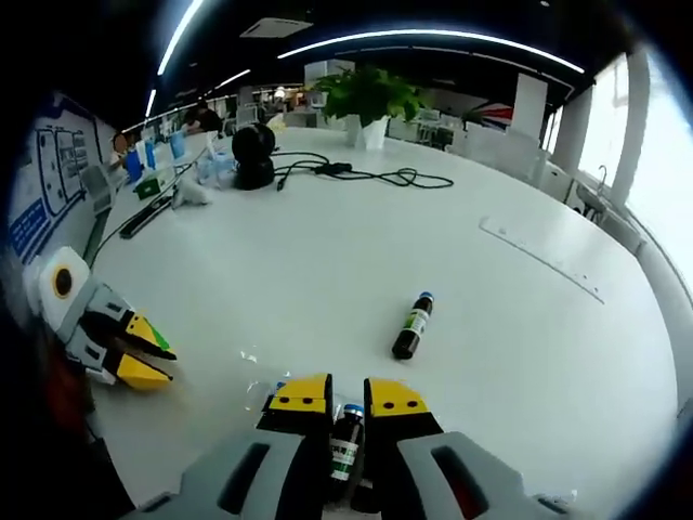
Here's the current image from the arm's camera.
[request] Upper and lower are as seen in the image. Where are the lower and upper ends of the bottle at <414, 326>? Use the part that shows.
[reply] <398, 359> and <429, 292>
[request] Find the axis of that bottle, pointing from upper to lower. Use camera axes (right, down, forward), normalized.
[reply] (-0.52, 0.56, -0.65)
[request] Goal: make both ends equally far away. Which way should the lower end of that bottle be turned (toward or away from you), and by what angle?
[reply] Turn it 37° away from me
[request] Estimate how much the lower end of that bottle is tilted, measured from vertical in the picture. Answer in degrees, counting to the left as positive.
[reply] 25
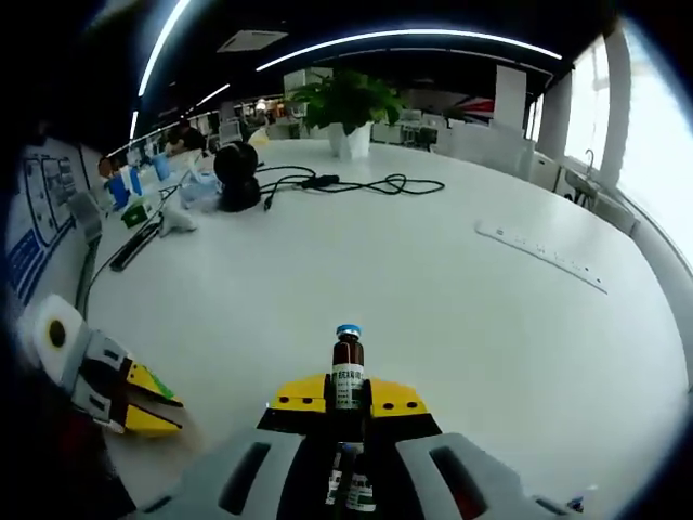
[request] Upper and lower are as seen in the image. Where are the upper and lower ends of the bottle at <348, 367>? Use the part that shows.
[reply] <348, 324> and <348, 410>
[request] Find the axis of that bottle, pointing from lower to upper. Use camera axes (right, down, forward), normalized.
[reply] (0.02, -0.59, 0.81)
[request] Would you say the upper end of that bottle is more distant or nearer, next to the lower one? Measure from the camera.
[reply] More distant
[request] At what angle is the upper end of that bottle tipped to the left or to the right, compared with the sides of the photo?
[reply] 0°
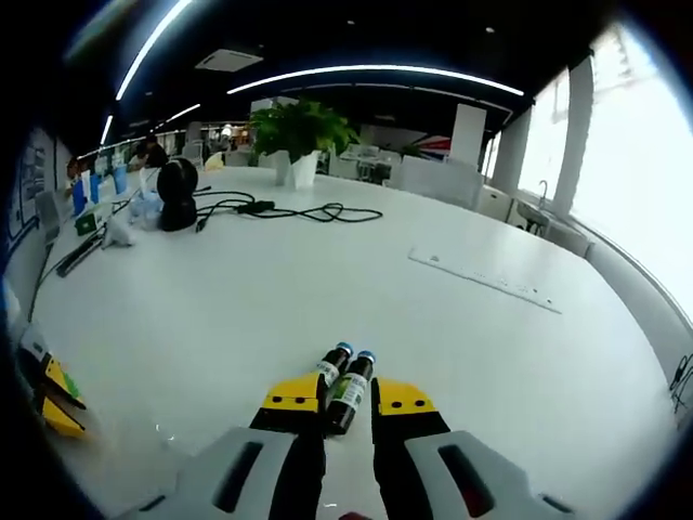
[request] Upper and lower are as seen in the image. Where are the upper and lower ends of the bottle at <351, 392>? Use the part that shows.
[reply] <369, 351> and <331, 432>
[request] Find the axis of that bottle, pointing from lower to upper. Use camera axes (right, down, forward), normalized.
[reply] (0.37, -0.42, 0.83)
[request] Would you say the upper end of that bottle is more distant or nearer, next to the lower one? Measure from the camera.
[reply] More distant
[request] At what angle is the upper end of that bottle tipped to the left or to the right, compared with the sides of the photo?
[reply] 25° right
